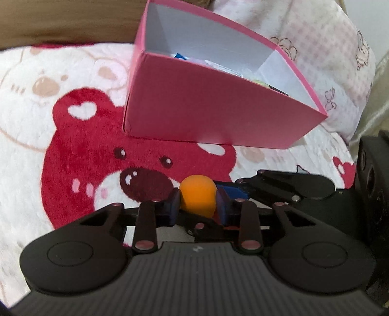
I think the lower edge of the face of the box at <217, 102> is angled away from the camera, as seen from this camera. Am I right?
Yes
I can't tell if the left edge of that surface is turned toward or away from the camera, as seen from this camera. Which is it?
Toward
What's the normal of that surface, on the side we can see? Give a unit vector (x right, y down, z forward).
(0.17, 0.90, -0.41)
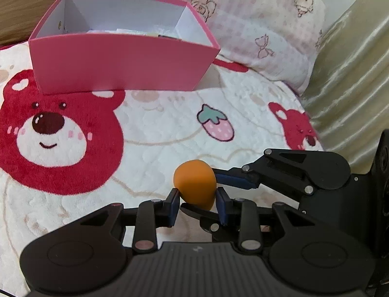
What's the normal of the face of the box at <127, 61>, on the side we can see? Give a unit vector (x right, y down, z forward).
(0.29, 0.90, -0.32)
